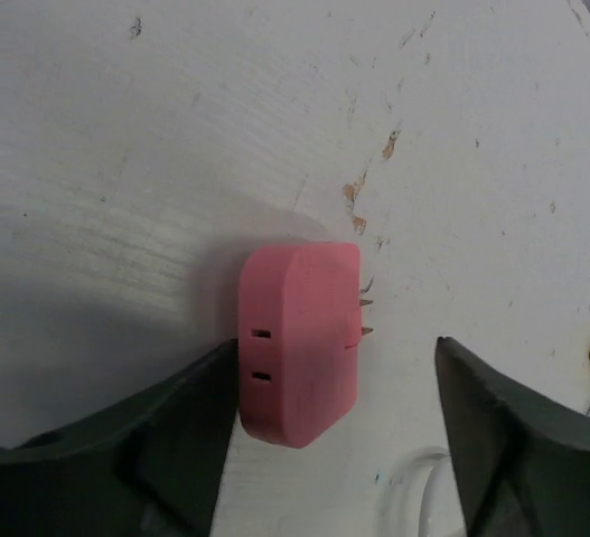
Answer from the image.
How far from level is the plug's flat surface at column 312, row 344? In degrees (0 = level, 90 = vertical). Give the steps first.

Normal (right, down, forward): x=0.78, y=0.01, z=-0.63
Up: x=0.54, y=0.04, z=-0.84
Result: 18°.

